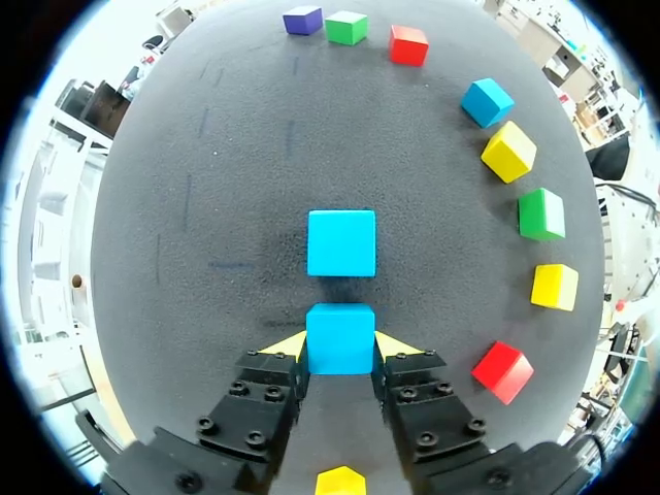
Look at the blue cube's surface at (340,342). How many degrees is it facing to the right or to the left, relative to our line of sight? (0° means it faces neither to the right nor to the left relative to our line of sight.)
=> 1 degree left
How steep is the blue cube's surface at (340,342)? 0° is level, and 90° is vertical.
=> 1 degree
